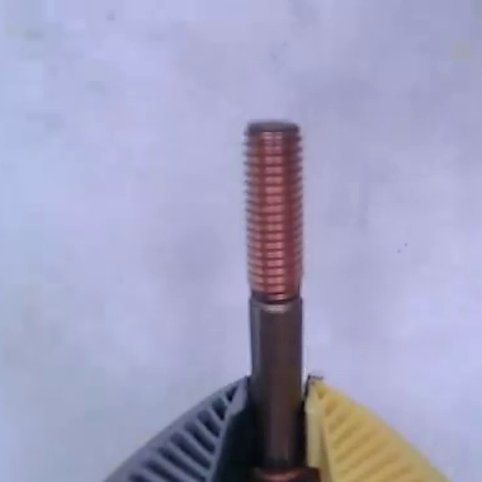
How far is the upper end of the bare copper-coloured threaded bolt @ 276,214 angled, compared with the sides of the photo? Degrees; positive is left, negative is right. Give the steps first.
Ends: upper 273,122; lower 278,301
Result: 2

